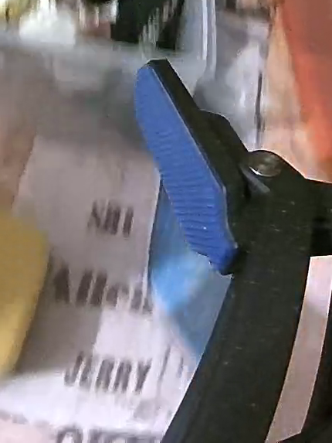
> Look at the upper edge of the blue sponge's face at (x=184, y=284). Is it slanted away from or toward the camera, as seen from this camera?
Away.
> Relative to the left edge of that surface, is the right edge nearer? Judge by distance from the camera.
No.
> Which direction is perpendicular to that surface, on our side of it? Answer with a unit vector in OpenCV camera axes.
(0.16, -0.45, -0.88)
